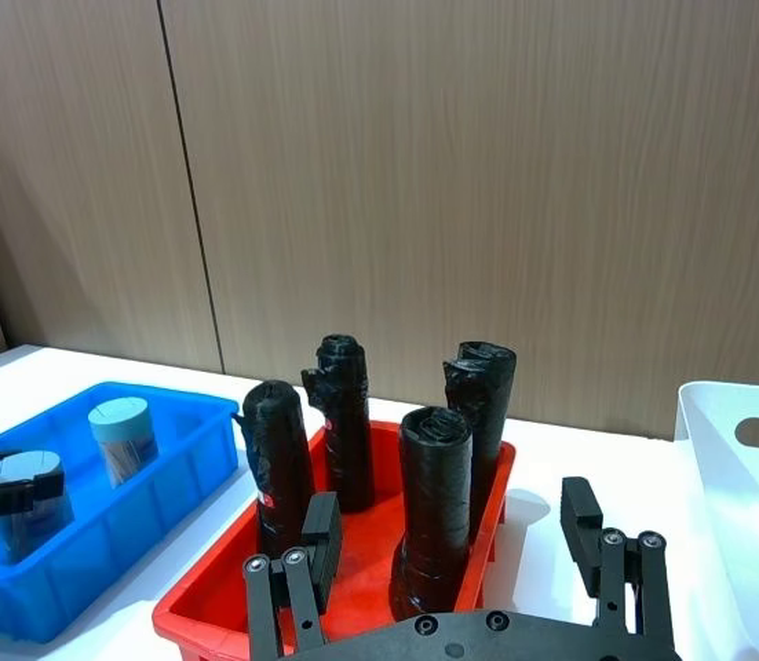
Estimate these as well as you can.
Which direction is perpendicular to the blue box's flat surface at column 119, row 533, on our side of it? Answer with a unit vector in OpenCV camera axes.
x=0.93, y=0.18, z=-0.33
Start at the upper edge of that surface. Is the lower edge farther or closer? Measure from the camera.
Farther
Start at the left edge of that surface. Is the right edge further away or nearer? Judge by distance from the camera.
Further away
